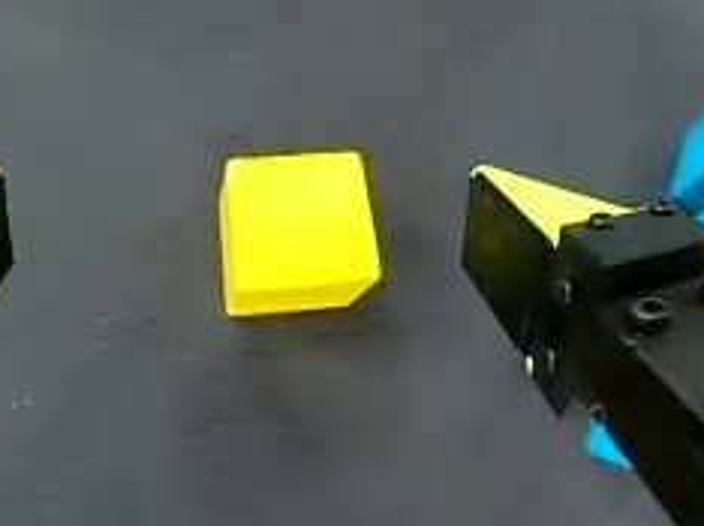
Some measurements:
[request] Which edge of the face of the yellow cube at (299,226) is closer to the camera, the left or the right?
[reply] Left.
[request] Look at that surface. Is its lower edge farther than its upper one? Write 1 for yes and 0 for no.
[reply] 0
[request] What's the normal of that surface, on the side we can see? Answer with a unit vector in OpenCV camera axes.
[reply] [0.21, -0.25, -0.95]
